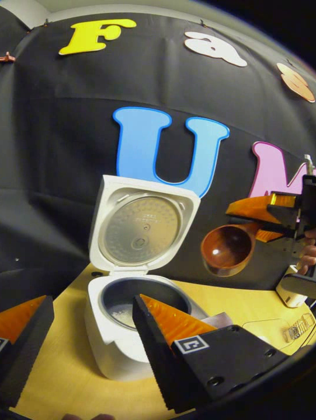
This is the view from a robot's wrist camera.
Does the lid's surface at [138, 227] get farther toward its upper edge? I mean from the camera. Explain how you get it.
Normal (right, down, forward): [0.46, 0.39, -0.80]
Result: No.
